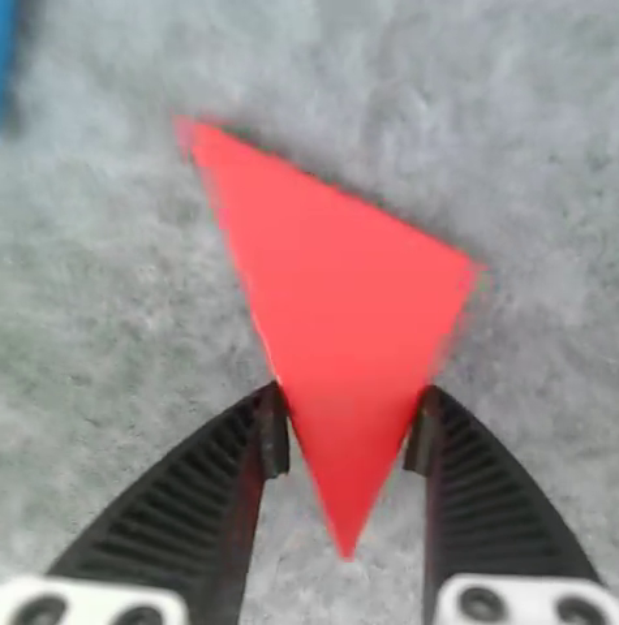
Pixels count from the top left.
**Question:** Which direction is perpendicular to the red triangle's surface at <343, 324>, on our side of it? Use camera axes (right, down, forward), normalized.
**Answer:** [-0.06, 0.23, -0.97]

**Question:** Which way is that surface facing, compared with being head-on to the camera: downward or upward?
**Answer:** Down.

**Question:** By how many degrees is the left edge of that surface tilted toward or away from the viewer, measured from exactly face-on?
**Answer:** 0°.

